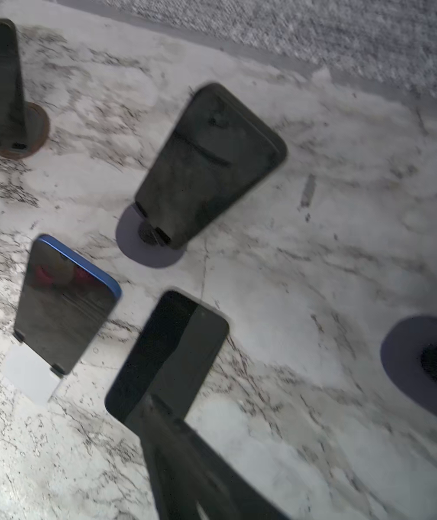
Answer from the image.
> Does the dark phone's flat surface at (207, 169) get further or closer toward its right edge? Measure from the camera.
Closer.
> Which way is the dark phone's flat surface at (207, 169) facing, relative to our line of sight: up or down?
Down.
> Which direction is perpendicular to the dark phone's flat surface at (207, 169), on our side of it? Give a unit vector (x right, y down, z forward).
[-0.64, 0.48, -0.60]
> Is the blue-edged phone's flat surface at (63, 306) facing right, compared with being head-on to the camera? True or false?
False.
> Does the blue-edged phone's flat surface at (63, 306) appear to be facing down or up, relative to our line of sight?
Down.
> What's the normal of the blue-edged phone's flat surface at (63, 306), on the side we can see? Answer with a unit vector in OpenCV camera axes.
[-0.20, 0.56, -0.80]
